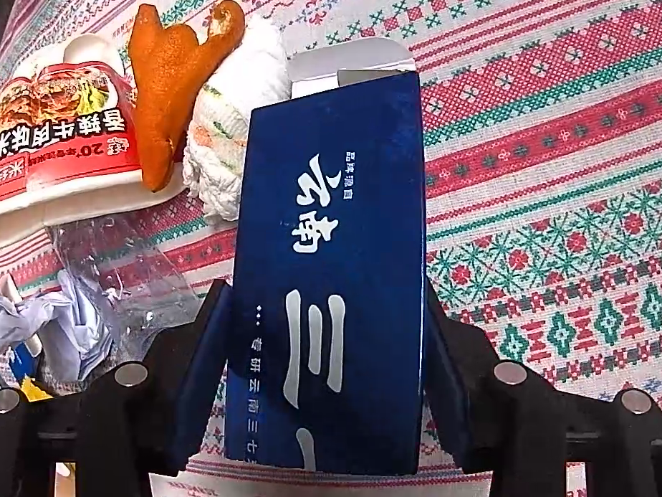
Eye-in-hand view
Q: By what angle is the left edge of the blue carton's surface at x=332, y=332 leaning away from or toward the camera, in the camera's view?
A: Away from the camera by 23 degrees
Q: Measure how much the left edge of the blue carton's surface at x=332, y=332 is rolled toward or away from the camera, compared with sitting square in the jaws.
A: Away from the camera by 25 degrees
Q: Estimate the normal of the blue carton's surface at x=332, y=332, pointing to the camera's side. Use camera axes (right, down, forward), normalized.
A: (-0.40, -0.23, -0.89)
